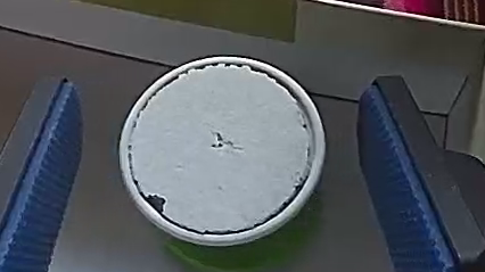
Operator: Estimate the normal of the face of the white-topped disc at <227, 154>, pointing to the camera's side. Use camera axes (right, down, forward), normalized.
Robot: (-0.02, -0.33, -0.94)
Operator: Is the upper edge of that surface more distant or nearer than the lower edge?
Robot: More distant.
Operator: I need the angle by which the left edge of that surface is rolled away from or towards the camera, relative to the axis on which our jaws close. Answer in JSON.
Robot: {"direction": "away", "degrees": 4}
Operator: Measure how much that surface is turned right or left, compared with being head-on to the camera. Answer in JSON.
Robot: {"direction": "left", "degrees": 2}
